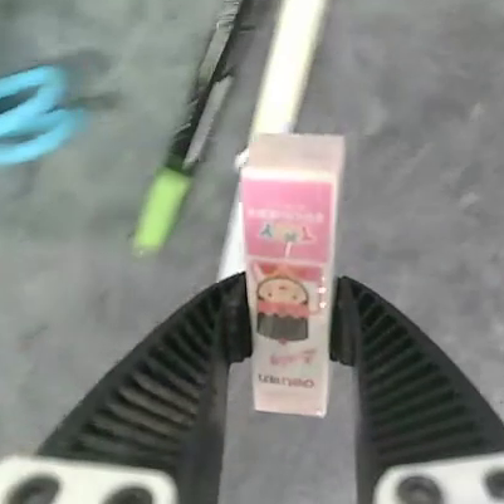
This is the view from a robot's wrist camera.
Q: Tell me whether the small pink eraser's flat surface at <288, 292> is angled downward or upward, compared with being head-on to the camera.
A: Down.
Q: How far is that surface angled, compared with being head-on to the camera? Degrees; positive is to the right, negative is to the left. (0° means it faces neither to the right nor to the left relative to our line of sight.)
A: -9
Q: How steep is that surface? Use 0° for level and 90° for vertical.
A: 26°.
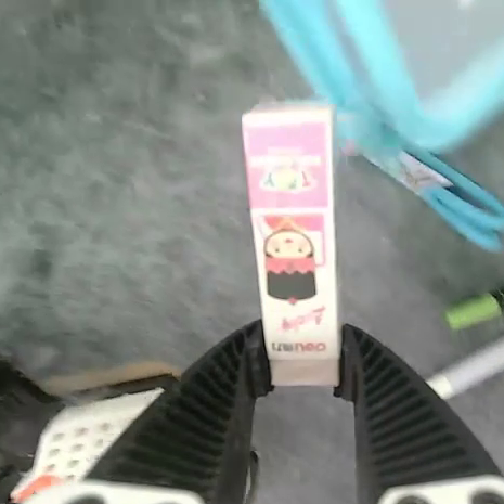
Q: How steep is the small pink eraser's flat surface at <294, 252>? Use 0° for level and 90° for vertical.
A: 10°.
